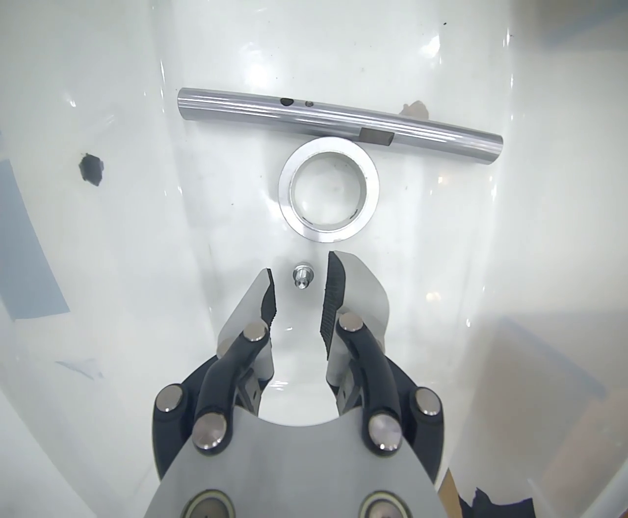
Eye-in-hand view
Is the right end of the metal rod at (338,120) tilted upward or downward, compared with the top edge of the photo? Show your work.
Ends: right (501,150); left (177,100)
Result: Down
